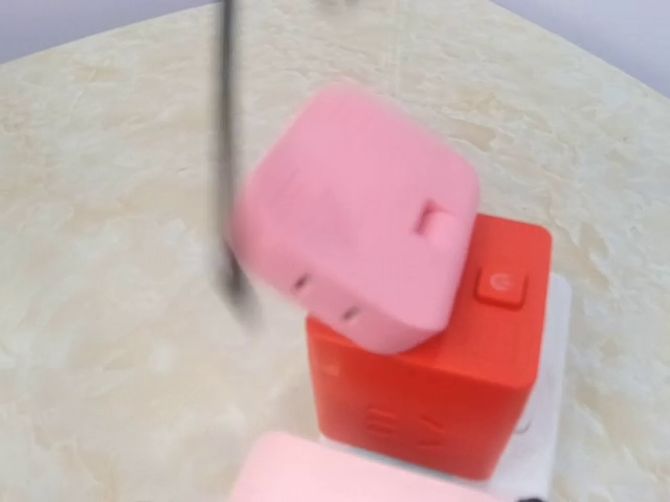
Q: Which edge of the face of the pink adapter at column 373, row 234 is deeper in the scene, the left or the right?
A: right
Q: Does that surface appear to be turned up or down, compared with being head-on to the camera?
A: up
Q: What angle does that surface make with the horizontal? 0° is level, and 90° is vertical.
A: 27°
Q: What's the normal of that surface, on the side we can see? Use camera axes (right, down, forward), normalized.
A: x=0.38, y=-0.45, z=-0.81
